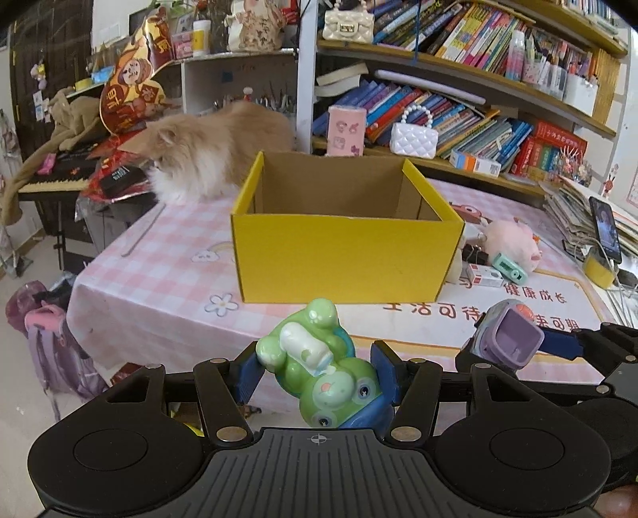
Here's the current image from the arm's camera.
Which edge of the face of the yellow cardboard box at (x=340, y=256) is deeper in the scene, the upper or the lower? the lower edge
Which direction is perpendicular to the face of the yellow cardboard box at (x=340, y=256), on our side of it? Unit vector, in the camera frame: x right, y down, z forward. (0.06, 0.61, -0.79)
